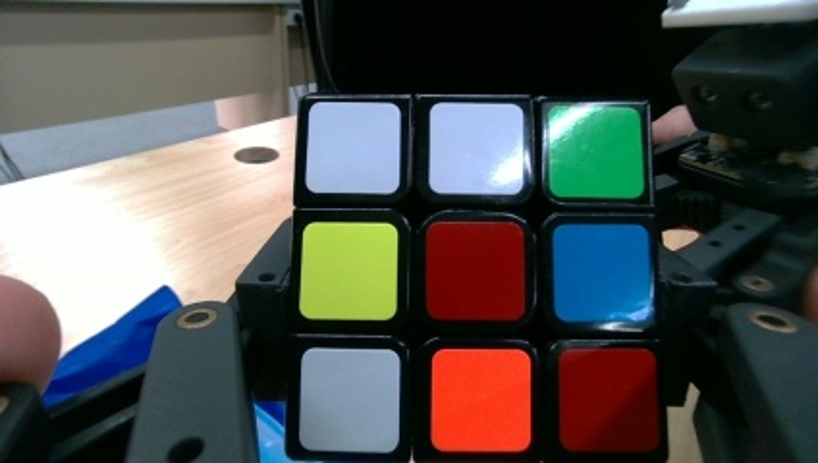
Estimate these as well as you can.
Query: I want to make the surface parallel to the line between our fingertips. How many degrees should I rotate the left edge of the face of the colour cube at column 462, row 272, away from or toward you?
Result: turn it toward me by 4°
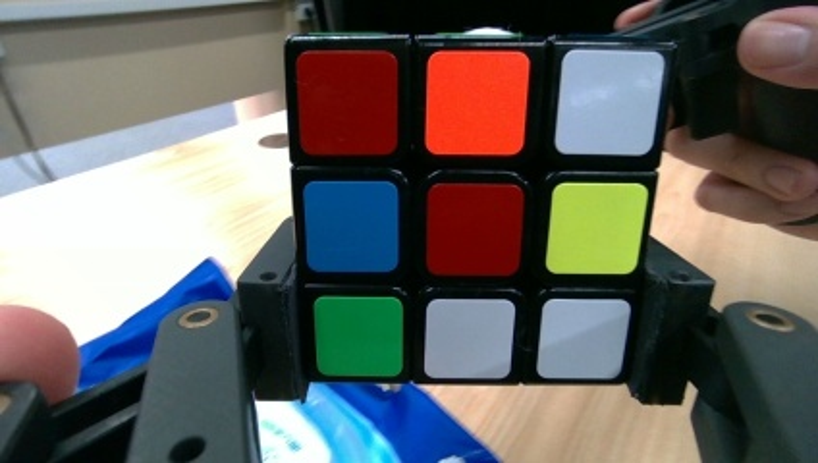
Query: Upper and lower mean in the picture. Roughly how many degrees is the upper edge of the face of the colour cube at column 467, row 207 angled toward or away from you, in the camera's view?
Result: toward by 11°
